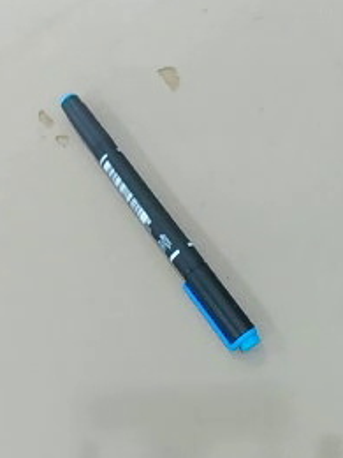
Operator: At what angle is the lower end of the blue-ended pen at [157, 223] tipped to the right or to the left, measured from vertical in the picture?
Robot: 36° to the right
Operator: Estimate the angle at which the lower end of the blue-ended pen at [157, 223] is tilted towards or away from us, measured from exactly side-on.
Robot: 21° towards us
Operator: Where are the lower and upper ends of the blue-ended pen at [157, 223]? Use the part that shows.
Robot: [249, 350] and [65, 96]
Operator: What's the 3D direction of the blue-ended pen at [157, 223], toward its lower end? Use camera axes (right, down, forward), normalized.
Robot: (0.56, 0.77, -0.32)
